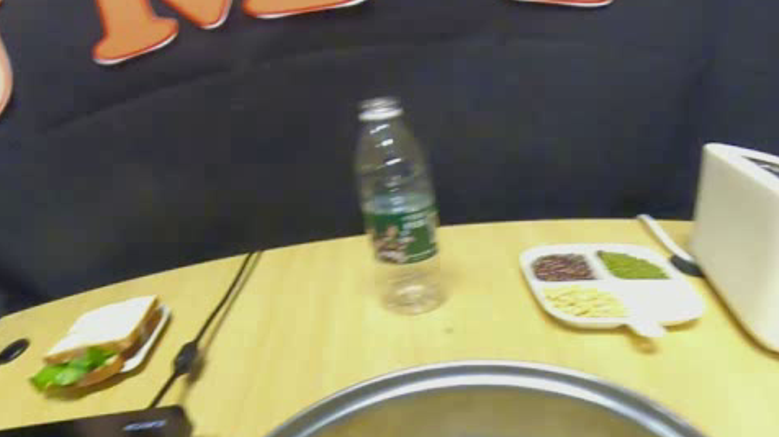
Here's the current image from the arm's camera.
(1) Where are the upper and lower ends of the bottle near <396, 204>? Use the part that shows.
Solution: <375, 98> and <413, 313>
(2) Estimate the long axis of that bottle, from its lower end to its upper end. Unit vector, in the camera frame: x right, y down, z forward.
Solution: x=-0.13, y=-0.97, z=-0.20
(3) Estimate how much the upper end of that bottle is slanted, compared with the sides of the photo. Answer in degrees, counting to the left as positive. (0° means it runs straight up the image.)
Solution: 10
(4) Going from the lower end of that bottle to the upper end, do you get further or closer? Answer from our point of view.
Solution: closer
